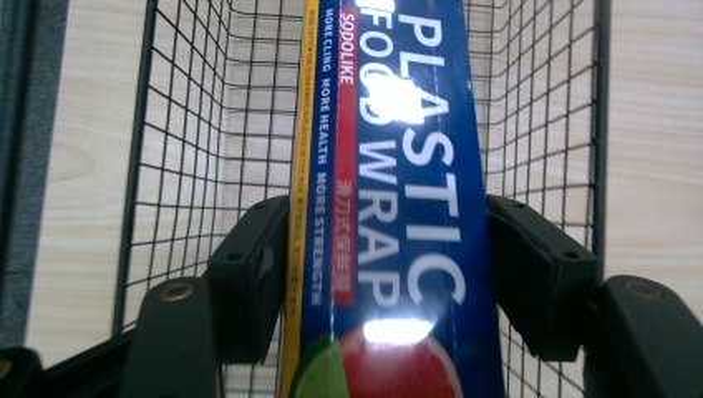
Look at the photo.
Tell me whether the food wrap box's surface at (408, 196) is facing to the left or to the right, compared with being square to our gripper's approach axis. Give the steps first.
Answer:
Normal (right, down, forward): [0.14, -0.33, -0.93]
Fingers: [0.00, -0.32, 0.95]
Result: right
